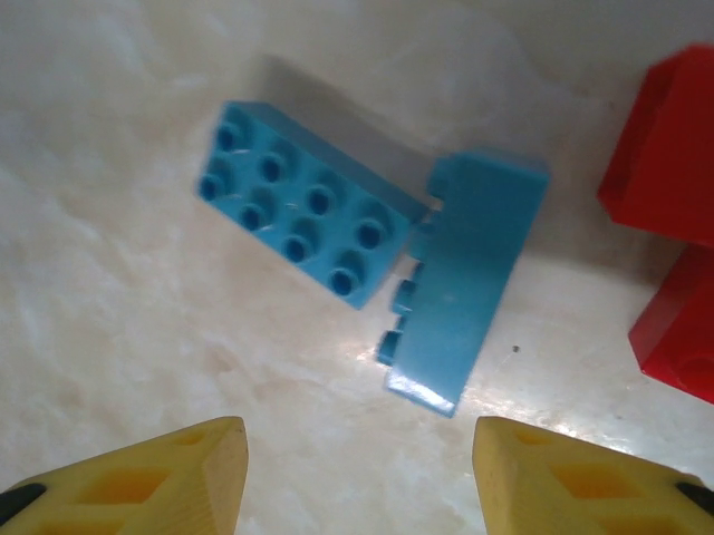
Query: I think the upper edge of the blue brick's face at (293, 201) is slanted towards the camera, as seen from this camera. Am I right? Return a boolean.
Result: true
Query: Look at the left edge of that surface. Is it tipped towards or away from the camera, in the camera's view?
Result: away
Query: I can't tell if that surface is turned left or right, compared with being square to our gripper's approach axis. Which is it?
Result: left
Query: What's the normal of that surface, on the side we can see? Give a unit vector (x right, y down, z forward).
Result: [-0.37, 0.28, -0.89]
